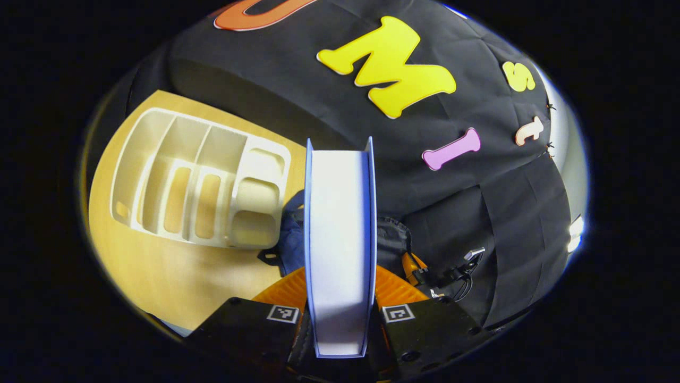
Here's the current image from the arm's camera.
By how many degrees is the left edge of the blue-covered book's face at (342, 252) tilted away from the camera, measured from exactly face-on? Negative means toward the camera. -4
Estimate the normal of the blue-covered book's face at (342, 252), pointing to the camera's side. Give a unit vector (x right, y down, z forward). [0.05, -0.19, -0.98]
